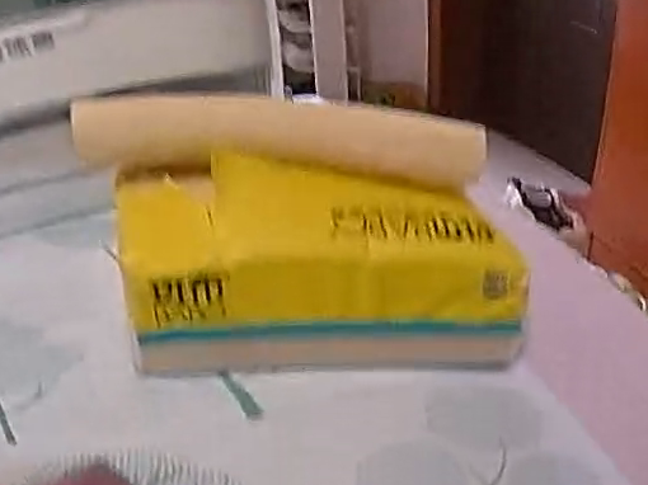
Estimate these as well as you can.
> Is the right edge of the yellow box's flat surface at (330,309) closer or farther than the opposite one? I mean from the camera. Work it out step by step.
Normal (right, down, forward): x=0.20, y=0.43, z=-0.88
Result: Farther
